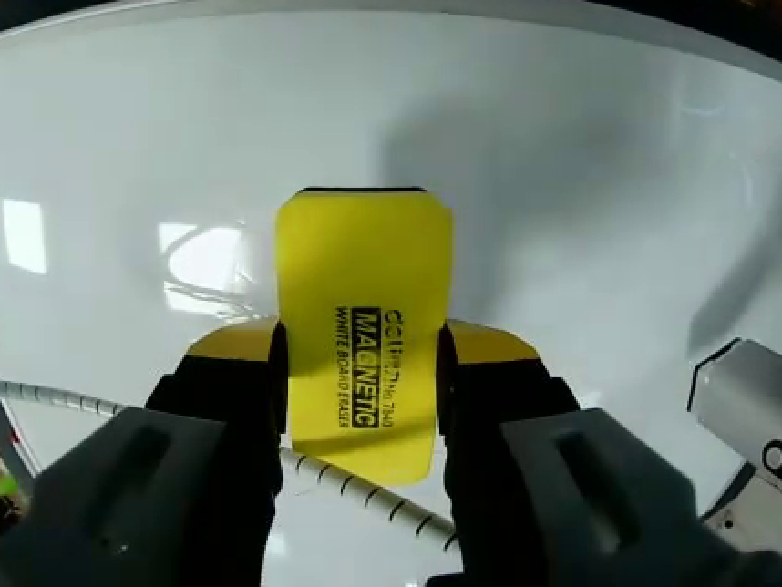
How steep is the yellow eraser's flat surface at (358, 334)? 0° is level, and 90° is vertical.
3°
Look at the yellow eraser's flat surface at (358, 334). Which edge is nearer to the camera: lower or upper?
The upper edge
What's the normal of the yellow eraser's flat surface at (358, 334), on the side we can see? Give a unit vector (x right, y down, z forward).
(0.04, 0.32, -0.95)
